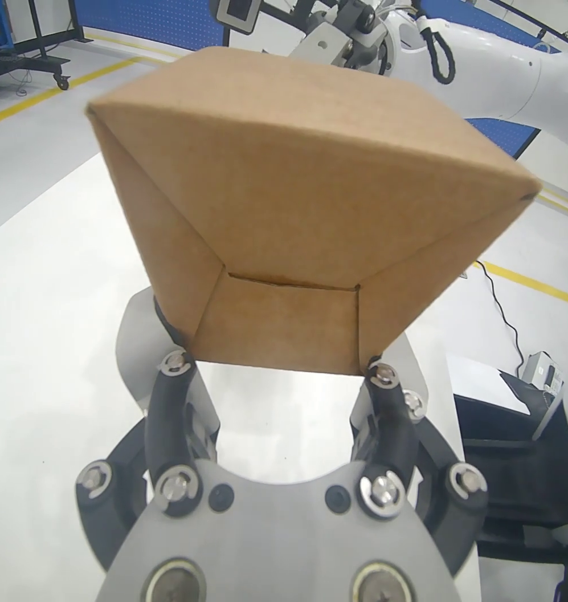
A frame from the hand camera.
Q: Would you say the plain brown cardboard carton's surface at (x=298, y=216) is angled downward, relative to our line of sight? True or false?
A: True.
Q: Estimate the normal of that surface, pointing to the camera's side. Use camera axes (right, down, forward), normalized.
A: (-0.09, 0.82, -0.57)
